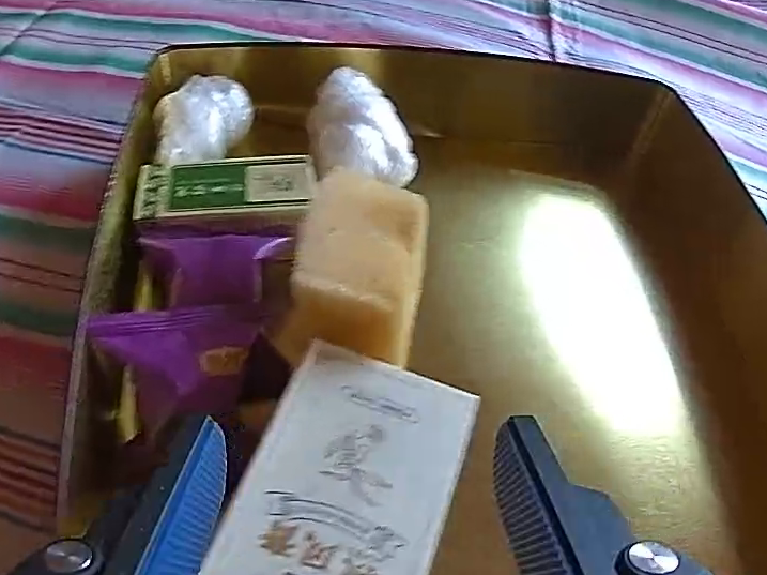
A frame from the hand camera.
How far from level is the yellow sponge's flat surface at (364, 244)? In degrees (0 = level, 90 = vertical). 3°
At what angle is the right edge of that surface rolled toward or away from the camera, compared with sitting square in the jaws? 9° away from the camera
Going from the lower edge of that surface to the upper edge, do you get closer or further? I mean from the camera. further
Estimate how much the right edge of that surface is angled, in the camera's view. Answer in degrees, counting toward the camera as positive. -14
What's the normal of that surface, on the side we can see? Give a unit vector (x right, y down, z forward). (0.20, -0.64, -0.74)
